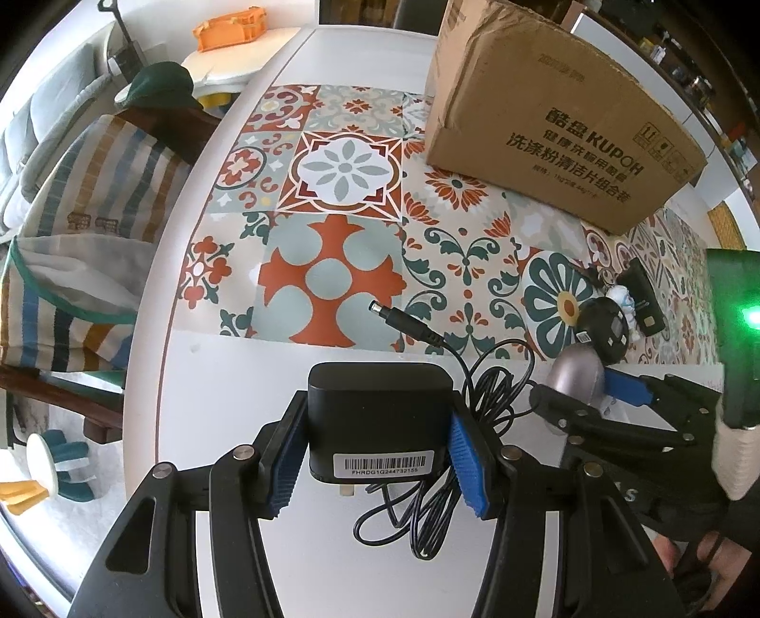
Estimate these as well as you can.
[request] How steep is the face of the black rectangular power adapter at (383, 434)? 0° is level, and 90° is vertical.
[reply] 10 degrees
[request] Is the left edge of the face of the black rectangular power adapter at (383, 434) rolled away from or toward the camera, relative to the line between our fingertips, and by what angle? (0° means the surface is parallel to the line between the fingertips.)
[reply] Toward by 3 degrees
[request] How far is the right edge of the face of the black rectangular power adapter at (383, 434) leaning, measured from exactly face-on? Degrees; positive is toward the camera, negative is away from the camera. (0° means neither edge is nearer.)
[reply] -5
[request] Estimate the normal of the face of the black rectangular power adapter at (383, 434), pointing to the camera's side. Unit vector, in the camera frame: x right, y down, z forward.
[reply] x=0.07, y=-0.16, z=-0.99
